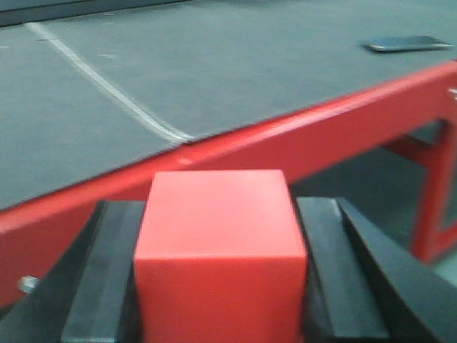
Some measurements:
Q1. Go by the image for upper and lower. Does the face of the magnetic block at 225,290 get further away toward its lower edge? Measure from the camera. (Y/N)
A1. Y

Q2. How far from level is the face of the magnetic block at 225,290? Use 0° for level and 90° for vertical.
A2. 82°

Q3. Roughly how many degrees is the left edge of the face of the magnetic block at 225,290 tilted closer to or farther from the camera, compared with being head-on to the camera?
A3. 3° closer to the camera

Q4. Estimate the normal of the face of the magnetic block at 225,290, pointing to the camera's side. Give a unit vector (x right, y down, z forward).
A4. x=0.04, y=0.42, z=-0.91

